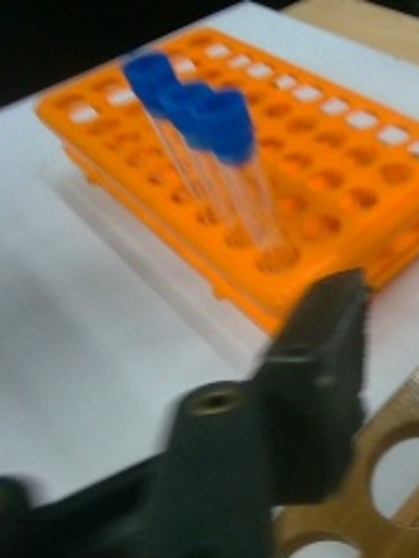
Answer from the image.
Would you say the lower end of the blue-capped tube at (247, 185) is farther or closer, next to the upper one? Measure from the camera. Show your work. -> Ends: lower (280, 269); upper (211, 93)
Axis, upper to lower (right, down, forward): [0.33, 0.60, 0.73]
Result: farther
